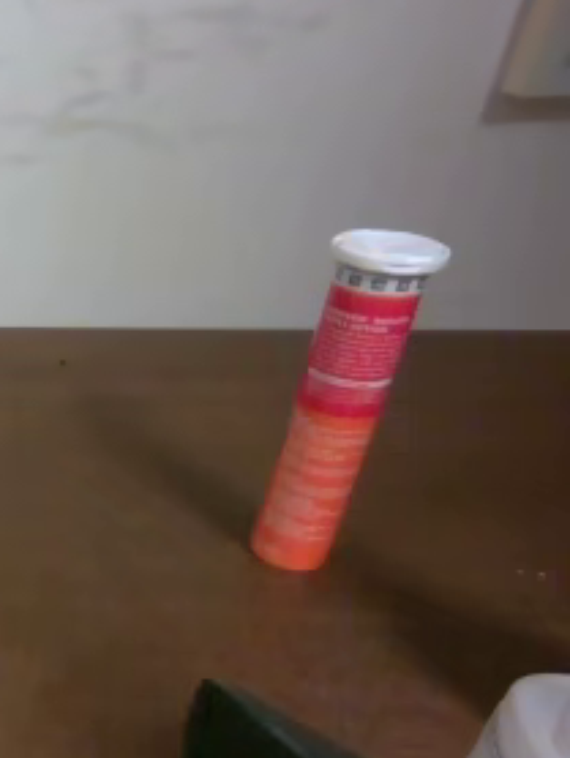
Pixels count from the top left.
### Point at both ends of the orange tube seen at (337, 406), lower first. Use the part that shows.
(285, 569) and (393, 232)

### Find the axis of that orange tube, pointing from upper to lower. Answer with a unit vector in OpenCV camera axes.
(-0.19, 0.87, 0.45)

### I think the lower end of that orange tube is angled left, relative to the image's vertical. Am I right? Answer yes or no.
yes

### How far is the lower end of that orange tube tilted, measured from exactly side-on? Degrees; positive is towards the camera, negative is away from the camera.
-29

